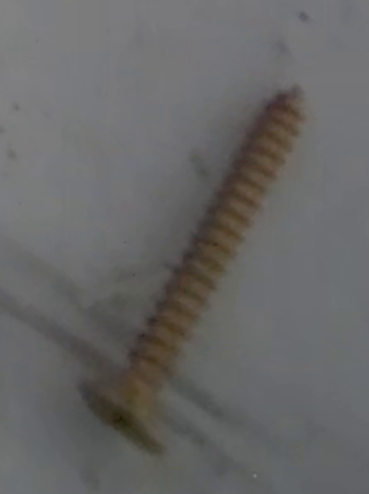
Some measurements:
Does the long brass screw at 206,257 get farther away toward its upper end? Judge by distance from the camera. Yes
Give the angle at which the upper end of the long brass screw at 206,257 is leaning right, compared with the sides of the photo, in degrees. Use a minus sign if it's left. 28
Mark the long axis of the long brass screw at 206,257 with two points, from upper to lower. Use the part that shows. 296,88 and 114,430
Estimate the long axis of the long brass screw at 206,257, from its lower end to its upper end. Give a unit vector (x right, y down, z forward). (0.49, -0.79, 0.36)
